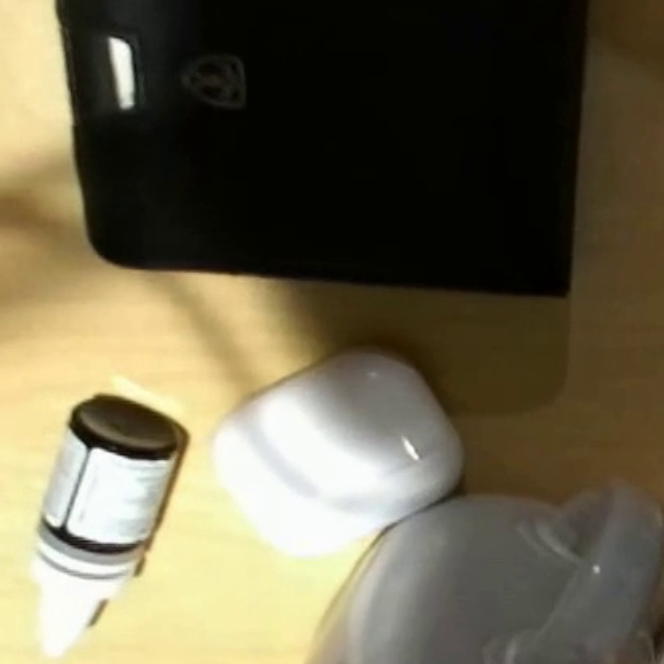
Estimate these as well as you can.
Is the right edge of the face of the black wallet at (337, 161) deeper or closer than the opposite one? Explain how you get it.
Normal (right, down, forward): (-0.19, 0.23, -0.96)
Result: Closer

